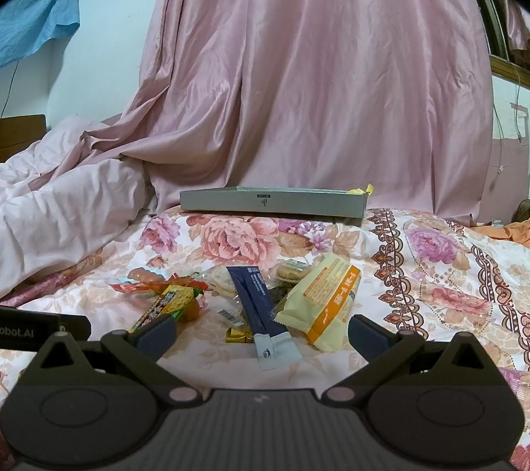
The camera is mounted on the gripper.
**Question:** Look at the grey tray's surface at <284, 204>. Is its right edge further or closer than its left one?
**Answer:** Closer.

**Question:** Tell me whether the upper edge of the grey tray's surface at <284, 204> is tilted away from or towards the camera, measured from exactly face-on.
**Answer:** Towards.

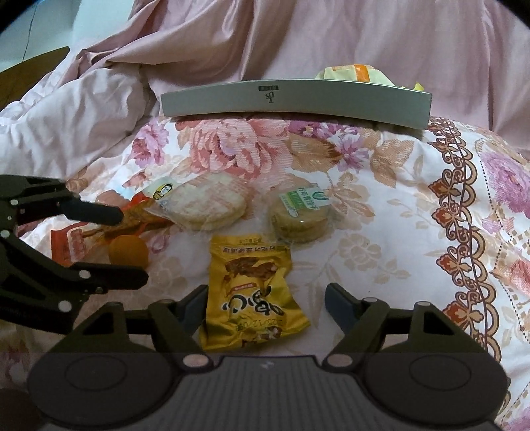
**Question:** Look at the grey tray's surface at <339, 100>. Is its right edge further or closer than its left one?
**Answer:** Closer.

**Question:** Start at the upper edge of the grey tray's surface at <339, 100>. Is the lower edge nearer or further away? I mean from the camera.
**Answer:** Further away.

